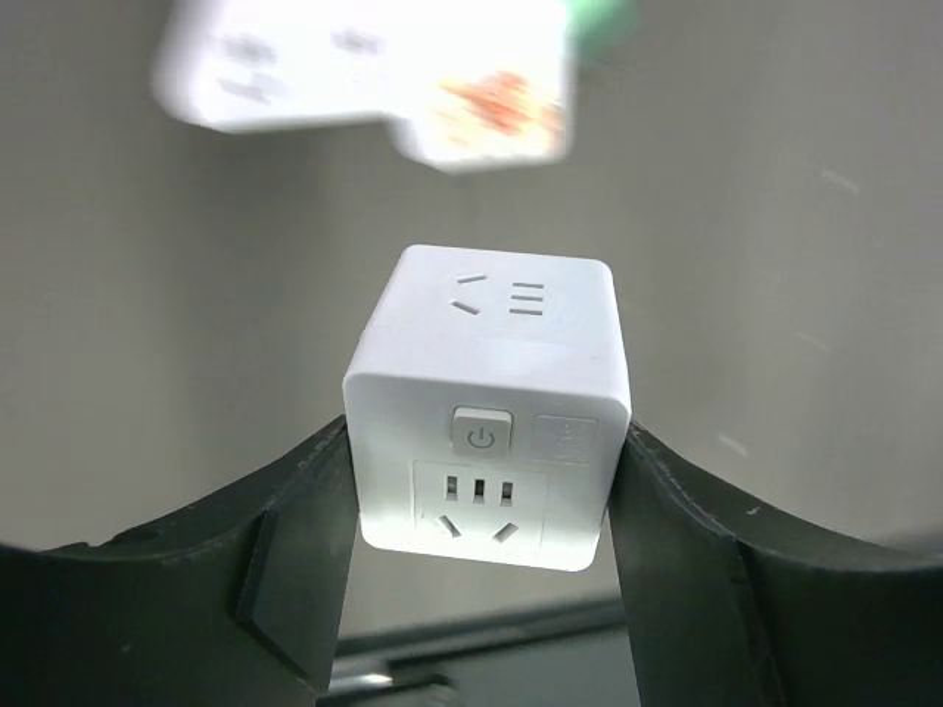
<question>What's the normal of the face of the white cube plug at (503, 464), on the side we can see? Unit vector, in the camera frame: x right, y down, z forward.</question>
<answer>(-0.11, 0.51, -0.85)</answer>
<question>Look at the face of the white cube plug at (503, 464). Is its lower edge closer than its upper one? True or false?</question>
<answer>False</answer>
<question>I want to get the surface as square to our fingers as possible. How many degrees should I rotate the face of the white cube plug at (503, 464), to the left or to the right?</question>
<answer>Turn it right by 5 deg</answer>
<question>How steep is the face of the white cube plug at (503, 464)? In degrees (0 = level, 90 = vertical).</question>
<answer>22 deg</answer>
